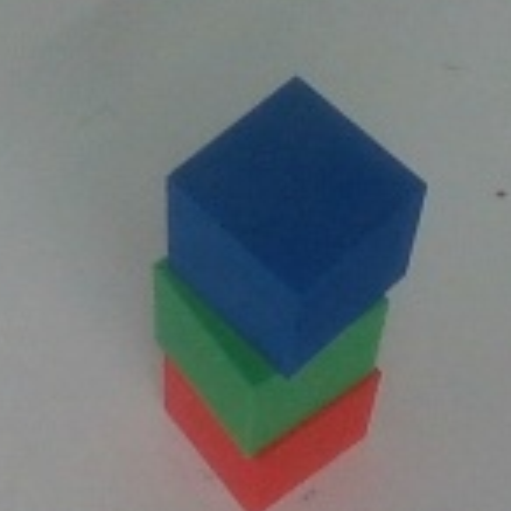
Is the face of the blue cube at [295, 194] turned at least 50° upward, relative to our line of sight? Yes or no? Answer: No
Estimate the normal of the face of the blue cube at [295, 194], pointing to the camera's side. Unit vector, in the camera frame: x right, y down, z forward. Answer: x=0.00, y=-0.43, z=-0.90
